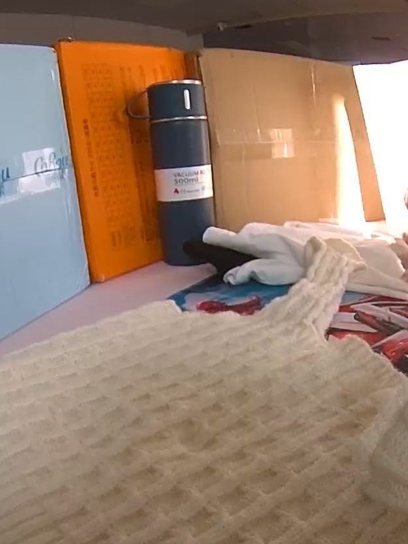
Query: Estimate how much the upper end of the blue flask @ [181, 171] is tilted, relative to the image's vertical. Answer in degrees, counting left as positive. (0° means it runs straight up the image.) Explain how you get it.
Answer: Ends: upper [178, 79]; lower [185, 265]
Result: 2
